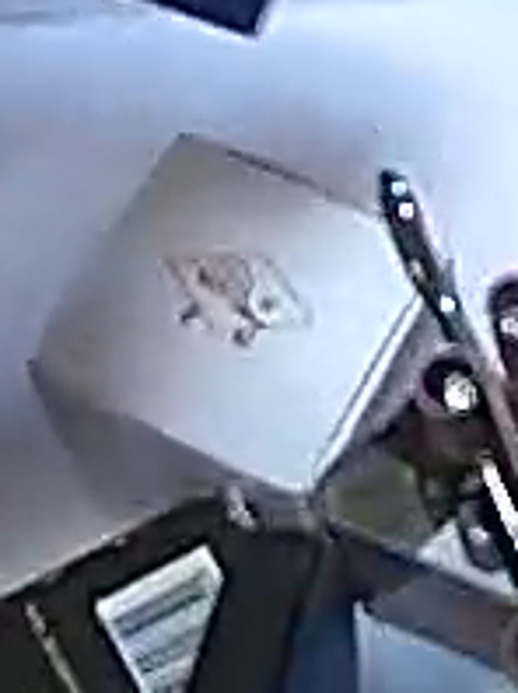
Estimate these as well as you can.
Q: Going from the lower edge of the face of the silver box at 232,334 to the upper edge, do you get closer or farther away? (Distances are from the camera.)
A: Farther away
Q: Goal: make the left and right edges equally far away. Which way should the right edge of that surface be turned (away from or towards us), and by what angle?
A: Turn it away from us by 19°
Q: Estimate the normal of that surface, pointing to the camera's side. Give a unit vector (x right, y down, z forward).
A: x=-0.29, y=-0.42, z=-0.86
